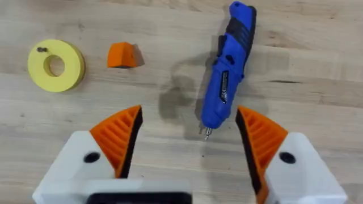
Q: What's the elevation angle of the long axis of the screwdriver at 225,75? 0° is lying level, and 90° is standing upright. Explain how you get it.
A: Ends: upper 248,4; lower 205,140
Axis, lower to upper (right, down, forward): [0.28, -0.95, -0.09]
Up: [-0.02, 0.14, -0.99]
Result: 3 degrees.
